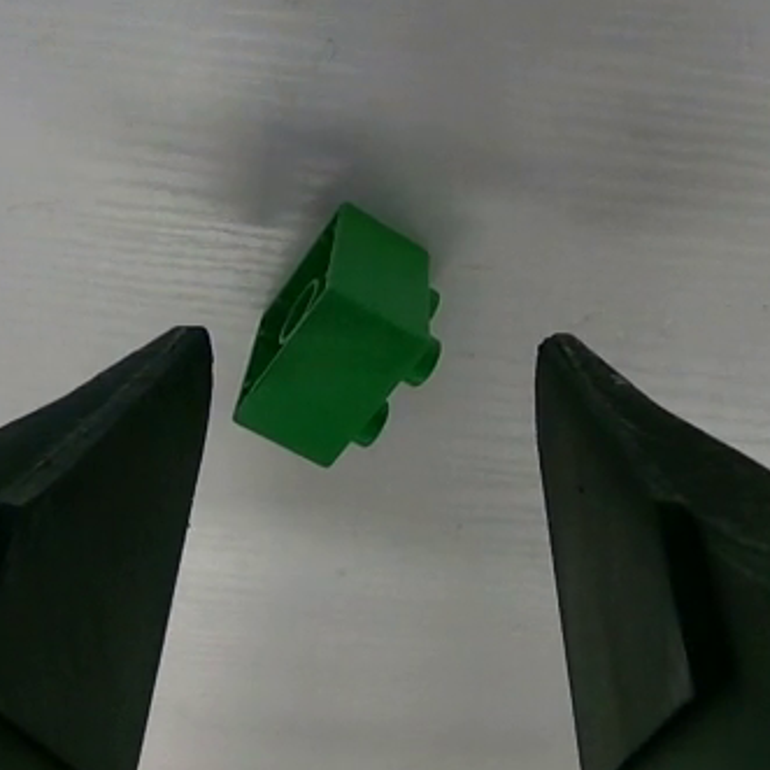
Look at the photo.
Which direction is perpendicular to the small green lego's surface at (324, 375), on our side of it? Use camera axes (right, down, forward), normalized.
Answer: [-0.05, 0.59, -0.81]
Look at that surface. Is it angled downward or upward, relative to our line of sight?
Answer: Down.
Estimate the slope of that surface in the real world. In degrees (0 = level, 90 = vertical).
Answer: 1 degree.
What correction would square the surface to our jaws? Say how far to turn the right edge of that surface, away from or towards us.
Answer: Turn it 2 degrees away from us.
